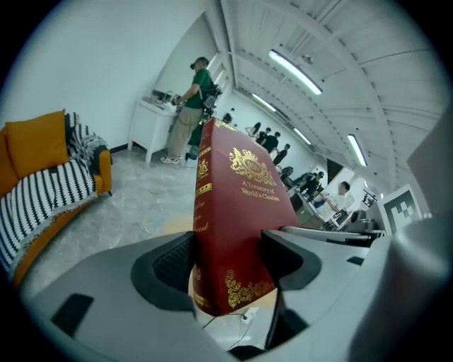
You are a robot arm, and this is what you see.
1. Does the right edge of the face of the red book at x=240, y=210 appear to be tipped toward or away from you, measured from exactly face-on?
Away
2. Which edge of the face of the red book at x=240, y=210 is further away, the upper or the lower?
Upper
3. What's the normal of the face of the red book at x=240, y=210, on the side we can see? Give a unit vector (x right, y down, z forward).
(0.57, -0.46, -0.68)
